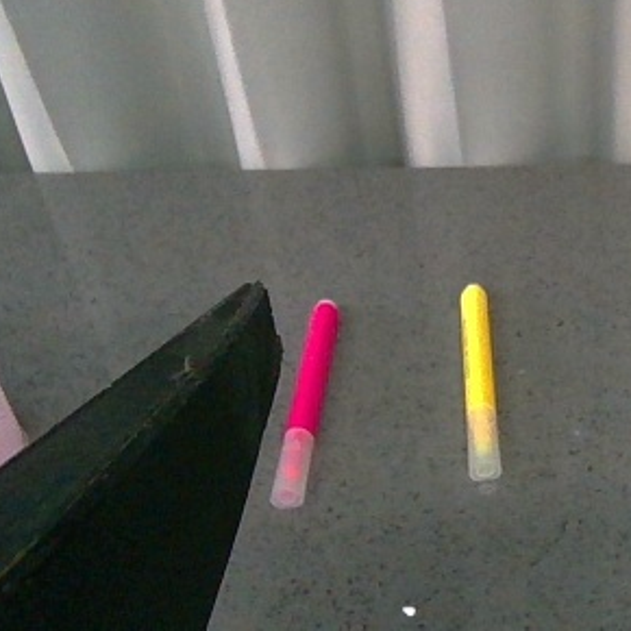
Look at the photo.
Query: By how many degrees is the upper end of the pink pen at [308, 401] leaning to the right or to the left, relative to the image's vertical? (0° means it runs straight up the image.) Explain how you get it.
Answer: Ends: upper [329, 301]; lower [285, 508]
Result: to the right by 12°
